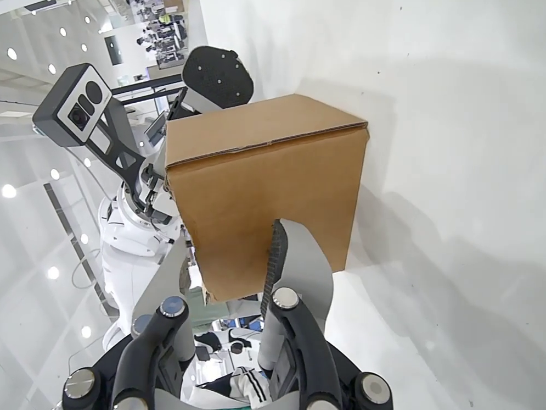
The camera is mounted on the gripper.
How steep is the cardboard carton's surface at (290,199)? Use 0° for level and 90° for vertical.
87 degrees

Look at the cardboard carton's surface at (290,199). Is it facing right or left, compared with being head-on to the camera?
Right

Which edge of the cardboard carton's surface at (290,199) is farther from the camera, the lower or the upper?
Lower

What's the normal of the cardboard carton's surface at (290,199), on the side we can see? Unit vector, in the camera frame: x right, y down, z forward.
x=0.34, y=0.47, z=-0.81

